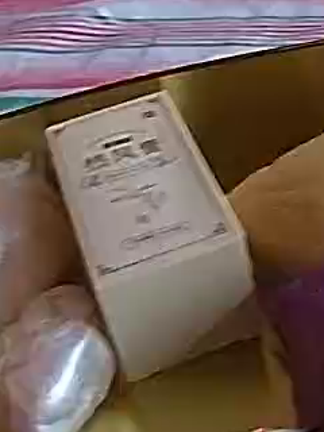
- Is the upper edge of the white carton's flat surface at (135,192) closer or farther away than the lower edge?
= farther away
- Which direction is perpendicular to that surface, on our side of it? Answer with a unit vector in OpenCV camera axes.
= [-0.17, -0.74, -0.65]
